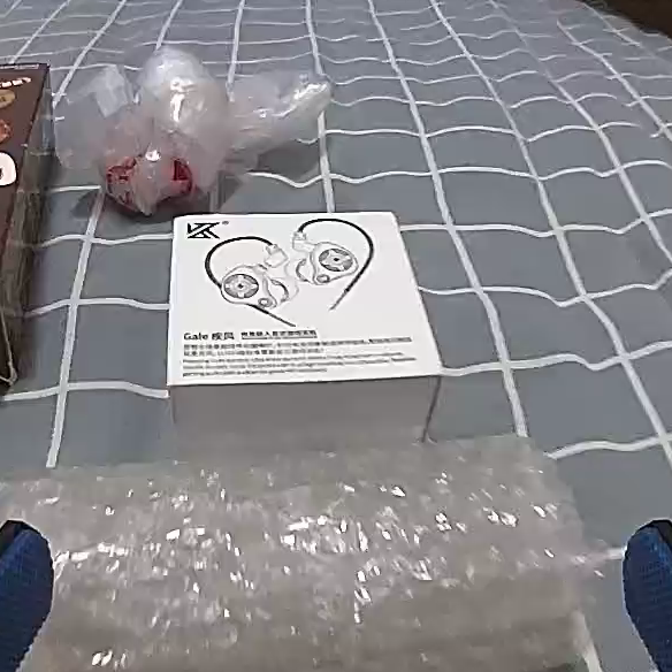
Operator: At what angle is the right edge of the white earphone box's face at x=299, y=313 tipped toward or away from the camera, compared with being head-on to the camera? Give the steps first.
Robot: Normal (right, down, forward): [0.09, -0.68, -0.73]
Result: 4° away
